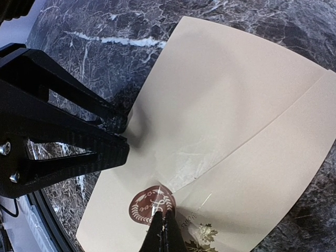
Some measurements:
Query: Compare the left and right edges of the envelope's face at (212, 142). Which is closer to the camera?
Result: the right edge
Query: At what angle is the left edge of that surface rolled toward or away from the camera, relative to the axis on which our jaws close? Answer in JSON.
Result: {"direction": "away", "degrees": 29}
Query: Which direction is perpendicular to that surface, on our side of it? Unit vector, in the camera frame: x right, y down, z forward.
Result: (-0.47, -0.08, -0.88)
